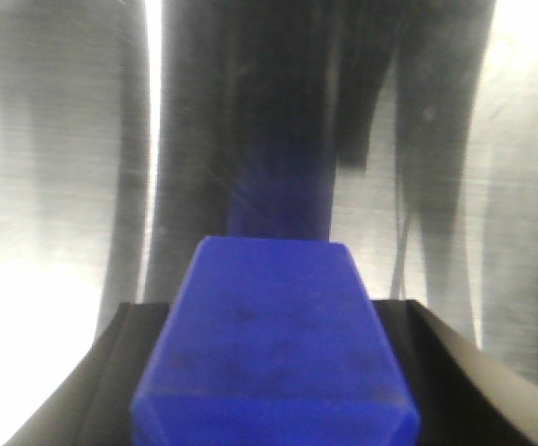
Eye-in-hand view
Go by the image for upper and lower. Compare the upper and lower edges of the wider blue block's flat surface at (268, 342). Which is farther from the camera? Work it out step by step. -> Normal (right, down, forward): x=0.04, y=-0.92, z=-0.39
Result: Upper.
